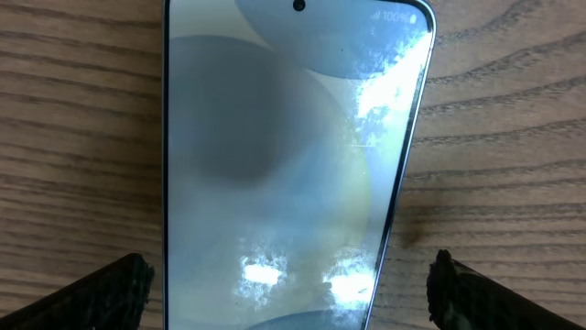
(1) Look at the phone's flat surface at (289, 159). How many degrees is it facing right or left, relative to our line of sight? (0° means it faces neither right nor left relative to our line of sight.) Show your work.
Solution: Normal (right, down, forward): x=-0.04, y=0.28, z=-0.96
Result: Left by 3°
